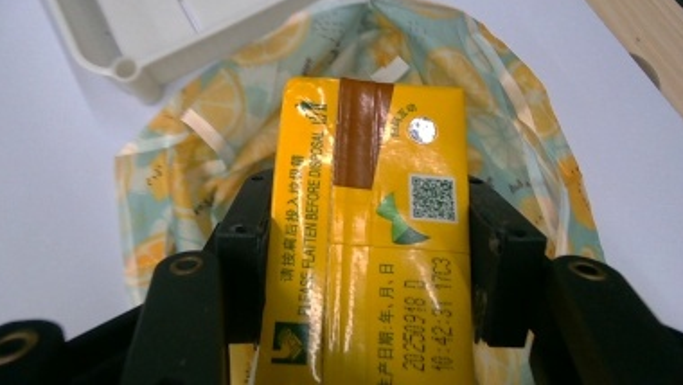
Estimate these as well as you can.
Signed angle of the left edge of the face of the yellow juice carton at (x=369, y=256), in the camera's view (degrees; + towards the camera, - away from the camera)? 9
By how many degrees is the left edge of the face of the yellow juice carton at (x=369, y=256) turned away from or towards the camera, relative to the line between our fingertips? 2° towards the camera.
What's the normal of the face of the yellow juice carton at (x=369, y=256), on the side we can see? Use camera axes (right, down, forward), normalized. (0.09, -0.23, -0.97)
